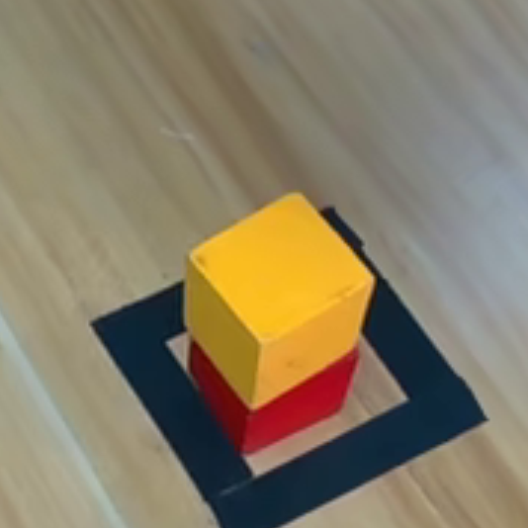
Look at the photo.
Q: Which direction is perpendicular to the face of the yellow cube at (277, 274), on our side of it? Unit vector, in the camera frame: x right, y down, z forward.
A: [0.07, -0.54, -0.84]
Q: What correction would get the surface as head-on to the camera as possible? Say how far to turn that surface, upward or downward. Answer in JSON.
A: {"turn": "down", "degrees": 33}
